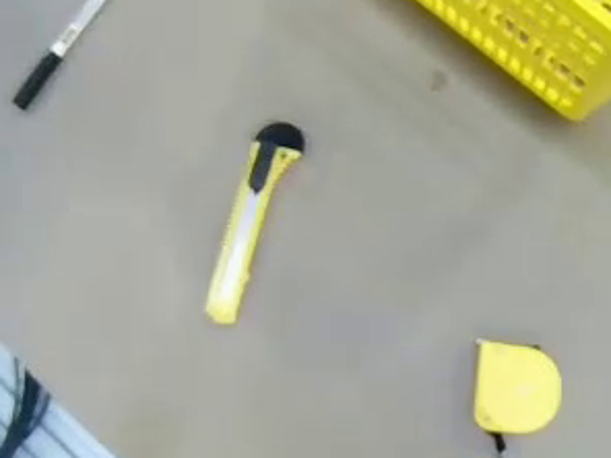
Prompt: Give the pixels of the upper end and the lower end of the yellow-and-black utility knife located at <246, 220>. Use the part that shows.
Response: <282, 120> and <216, 322>

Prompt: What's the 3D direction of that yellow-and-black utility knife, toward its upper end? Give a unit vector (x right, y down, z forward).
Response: (0.30, -0.94, 0.17)

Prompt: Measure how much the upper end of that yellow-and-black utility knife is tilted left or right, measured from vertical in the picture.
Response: Right by 18°

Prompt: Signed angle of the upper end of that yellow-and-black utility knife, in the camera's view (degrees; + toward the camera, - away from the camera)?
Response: -9

